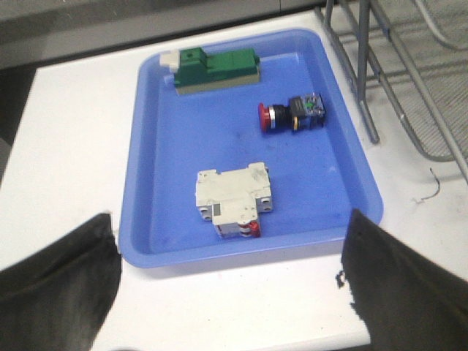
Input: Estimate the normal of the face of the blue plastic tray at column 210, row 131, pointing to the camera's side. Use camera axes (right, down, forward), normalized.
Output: x=-0.15, y=-0.54, z=-0.83
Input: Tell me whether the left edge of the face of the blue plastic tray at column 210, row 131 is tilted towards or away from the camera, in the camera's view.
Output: Away from the camera
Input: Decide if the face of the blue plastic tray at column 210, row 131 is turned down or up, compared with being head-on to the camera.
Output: Up
